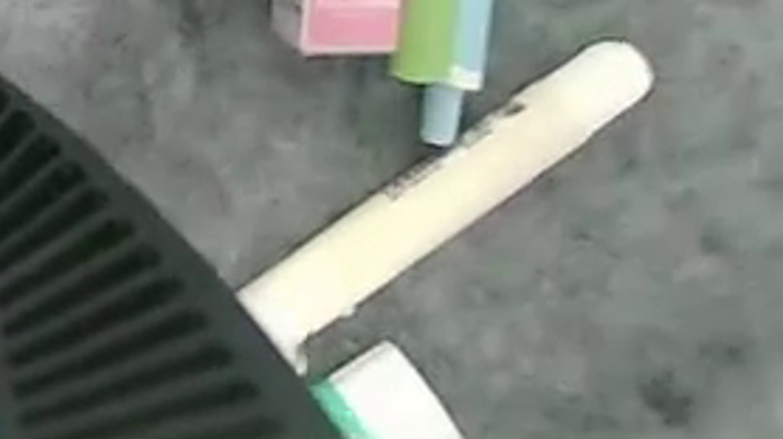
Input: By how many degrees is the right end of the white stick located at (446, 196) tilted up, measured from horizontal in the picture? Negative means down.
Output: 35
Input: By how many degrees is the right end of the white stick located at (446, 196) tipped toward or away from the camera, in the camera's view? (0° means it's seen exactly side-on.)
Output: 11° away from the camera
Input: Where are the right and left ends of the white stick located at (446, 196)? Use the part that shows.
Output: (642, 56) and (261, 327)
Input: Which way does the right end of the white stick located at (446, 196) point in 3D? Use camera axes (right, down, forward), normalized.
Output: x=0.79, y=-0.60, z=0.14
